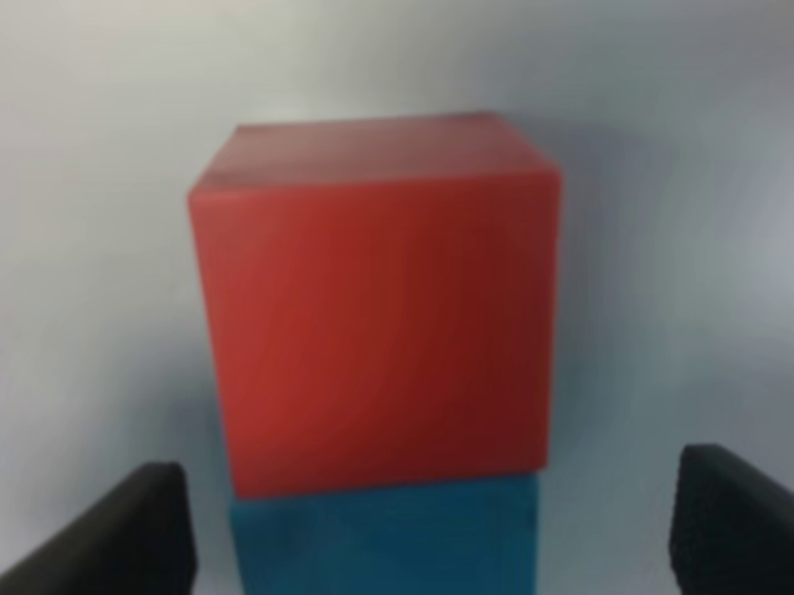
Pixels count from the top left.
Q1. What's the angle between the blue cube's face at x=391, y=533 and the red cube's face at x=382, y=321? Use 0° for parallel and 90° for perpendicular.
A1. 1 degree

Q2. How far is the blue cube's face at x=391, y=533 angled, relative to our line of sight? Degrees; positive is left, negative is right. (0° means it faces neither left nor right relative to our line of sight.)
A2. -6

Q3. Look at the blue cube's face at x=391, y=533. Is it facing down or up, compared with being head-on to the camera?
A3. Down

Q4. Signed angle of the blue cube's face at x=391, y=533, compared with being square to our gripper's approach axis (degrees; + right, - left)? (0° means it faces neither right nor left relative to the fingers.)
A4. 3

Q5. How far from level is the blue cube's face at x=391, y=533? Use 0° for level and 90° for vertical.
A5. 3 degrees

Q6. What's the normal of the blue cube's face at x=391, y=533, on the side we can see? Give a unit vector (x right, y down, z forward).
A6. [0.09, 0.36, -0.93]

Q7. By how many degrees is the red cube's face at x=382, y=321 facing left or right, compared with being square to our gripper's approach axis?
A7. 5 degrees right

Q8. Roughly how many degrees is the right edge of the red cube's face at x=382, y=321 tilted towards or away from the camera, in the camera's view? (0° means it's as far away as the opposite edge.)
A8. 6 degrees away

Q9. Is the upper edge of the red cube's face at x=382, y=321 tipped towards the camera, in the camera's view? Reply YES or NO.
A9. YES

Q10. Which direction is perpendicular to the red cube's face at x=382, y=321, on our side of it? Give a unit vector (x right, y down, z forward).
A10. [0.11, 0.36, -0.93]

